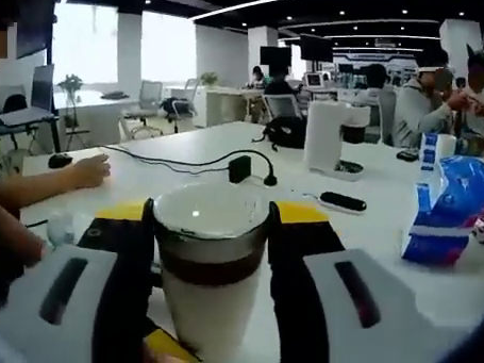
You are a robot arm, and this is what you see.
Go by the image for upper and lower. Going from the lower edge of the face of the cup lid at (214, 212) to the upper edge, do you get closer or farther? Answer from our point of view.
Farther.

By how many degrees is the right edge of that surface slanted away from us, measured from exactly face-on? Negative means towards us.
0

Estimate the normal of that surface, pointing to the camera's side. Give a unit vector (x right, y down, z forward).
[0.04, -0.88, -0.48]

